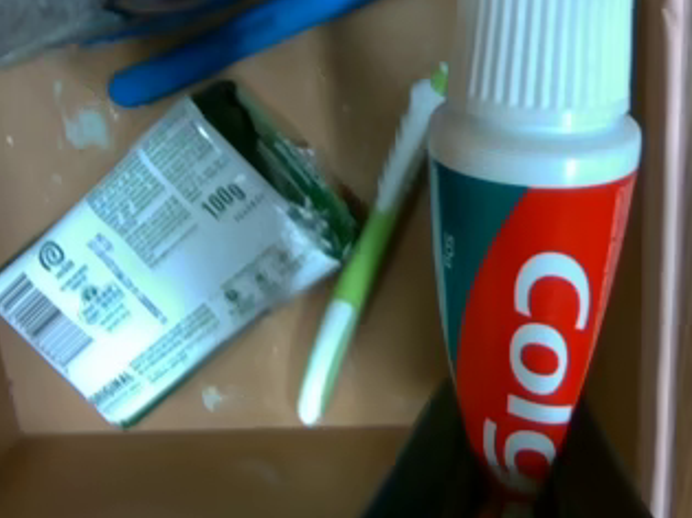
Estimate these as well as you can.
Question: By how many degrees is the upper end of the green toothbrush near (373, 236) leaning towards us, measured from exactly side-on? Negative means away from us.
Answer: 24

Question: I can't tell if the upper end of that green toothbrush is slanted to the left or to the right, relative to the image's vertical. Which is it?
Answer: to the right

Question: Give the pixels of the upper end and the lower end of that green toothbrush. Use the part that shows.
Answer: (440, 63) and (301, 423)

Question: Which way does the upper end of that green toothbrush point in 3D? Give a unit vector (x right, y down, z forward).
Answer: x=0.31, y=-0.86, z=-0.41

